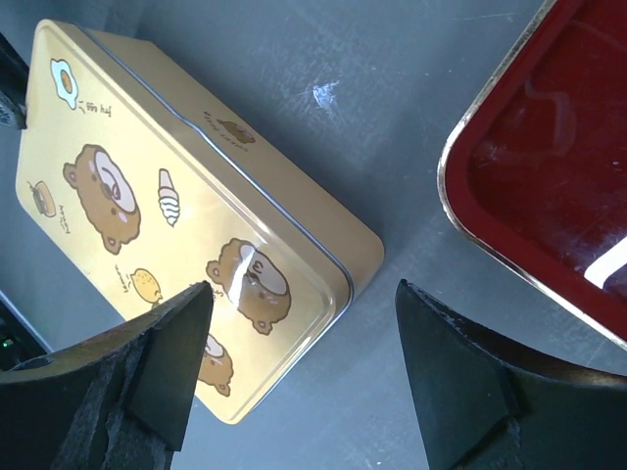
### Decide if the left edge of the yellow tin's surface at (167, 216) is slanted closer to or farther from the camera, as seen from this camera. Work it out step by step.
Normal (right, down, forward): [-0.46, 0.28, -0.84]
Result: Farther from the camera

